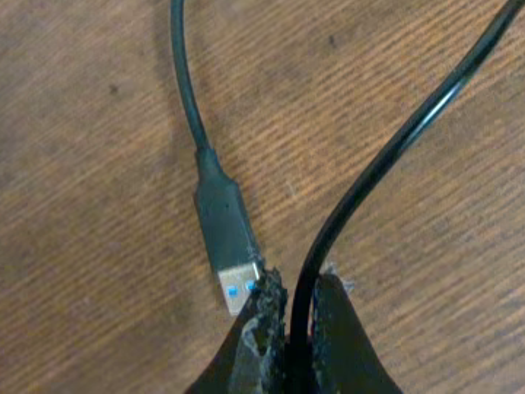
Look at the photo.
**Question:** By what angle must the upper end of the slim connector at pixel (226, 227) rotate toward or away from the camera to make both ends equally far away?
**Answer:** turn it toward the camera by 1 degree

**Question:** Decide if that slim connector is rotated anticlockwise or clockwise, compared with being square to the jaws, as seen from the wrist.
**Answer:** anticlockwise

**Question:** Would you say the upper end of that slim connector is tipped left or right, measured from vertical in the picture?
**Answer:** left

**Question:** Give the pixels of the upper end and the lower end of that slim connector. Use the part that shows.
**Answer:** (203, 149) and (251, 309)

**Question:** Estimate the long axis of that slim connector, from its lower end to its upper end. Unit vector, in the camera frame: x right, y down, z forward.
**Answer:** (-0.30, -0.95, 0.05)

